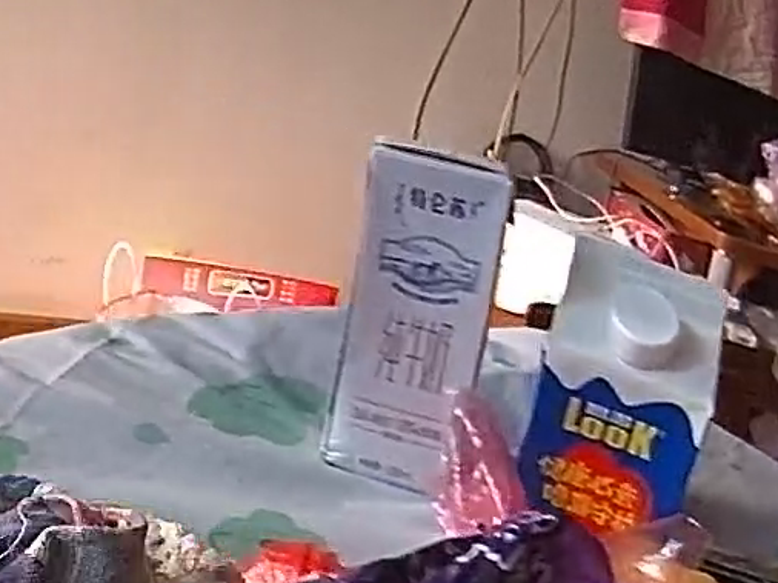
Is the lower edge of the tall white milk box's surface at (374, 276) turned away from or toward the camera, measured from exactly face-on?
Away.
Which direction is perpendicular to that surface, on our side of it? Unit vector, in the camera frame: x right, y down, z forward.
x=-0.11, y=0.32, z=-0.94
